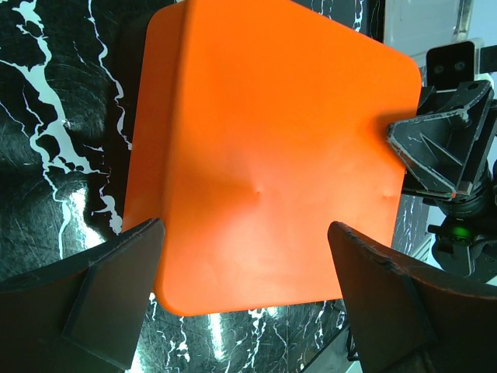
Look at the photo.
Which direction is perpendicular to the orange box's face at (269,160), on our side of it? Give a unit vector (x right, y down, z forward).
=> x=0.45, y=0.15, z=-0.88
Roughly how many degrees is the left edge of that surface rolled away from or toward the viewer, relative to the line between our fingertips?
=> 27° toward
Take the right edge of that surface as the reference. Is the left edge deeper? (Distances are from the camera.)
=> nope
